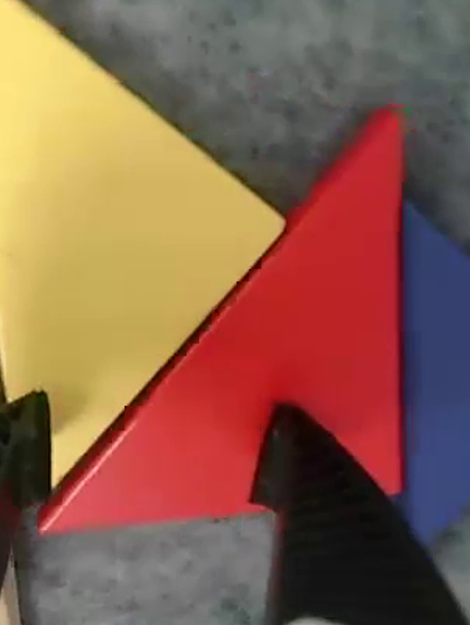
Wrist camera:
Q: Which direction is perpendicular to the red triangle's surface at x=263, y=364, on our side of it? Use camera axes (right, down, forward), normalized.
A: x=0.18, y=0.37, z=-0.91
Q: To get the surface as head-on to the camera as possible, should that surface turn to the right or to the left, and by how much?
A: Turn it left by 14 degrees.
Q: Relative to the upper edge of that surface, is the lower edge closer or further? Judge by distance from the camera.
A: Further.
